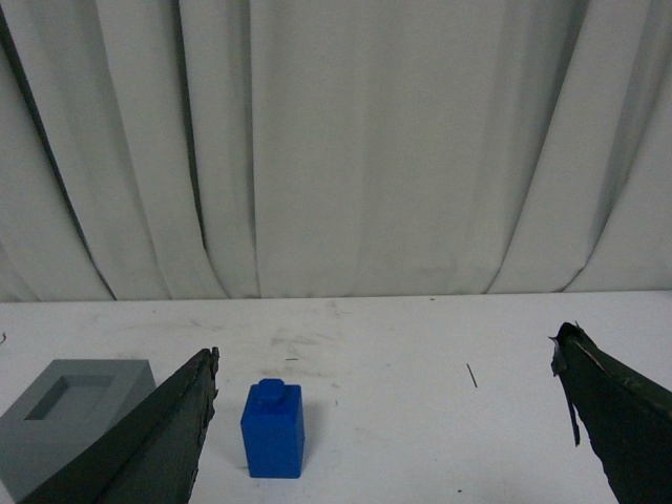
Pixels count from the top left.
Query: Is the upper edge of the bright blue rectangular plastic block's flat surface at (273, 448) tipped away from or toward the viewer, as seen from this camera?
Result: Toward.
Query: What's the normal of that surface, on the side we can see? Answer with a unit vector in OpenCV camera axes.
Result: [-0.01, 0.46, -0.89]
